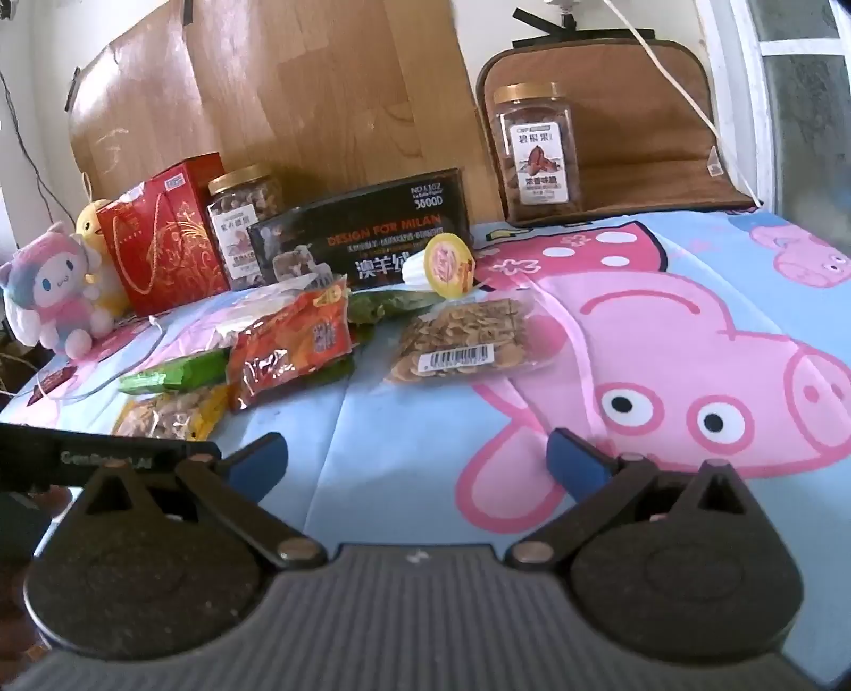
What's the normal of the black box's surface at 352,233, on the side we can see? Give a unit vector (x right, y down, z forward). (-0.13, 0.44, -0.89)
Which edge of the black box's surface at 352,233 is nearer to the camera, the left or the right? right
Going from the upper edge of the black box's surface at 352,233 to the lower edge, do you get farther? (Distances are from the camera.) yes
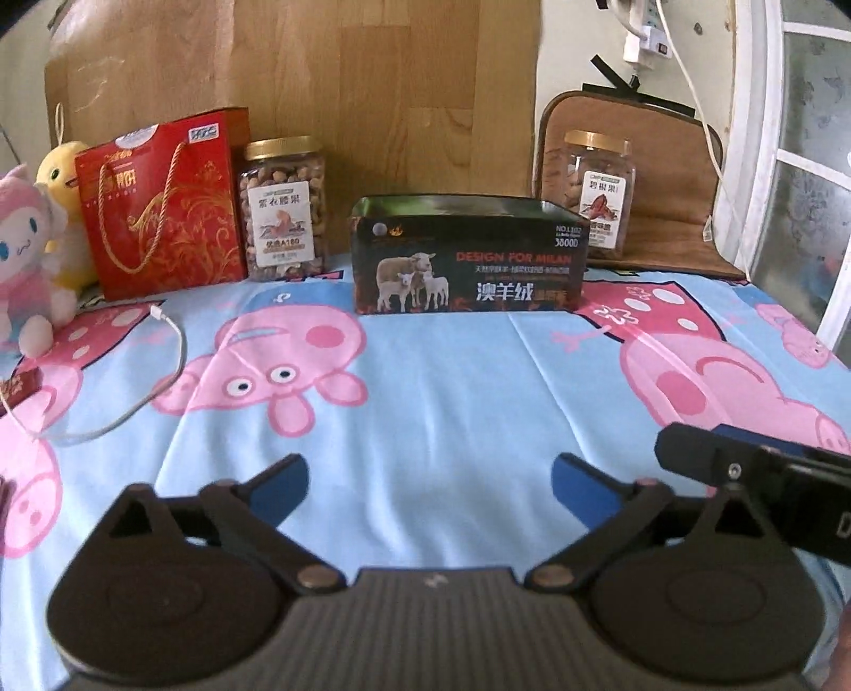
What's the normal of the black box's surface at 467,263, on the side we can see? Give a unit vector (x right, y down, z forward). (0.09, 0.48, -0.87)
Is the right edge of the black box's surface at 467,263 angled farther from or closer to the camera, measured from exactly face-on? farther
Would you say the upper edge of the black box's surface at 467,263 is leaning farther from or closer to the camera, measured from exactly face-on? closer
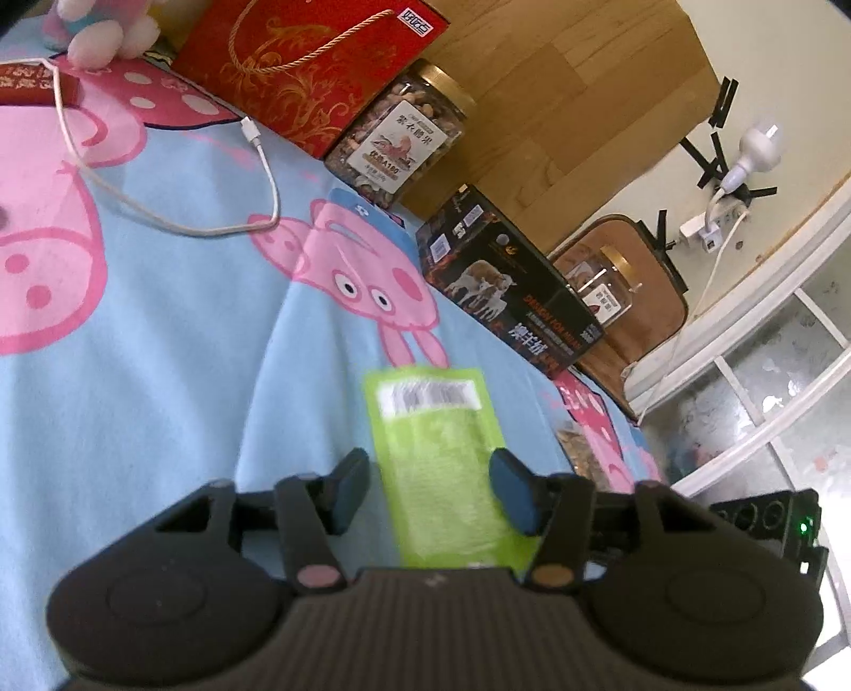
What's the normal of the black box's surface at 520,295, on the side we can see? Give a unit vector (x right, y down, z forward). (0.09, 0.60, -0.80)
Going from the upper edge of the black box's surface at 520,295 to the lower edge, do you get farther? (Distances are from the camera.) yes
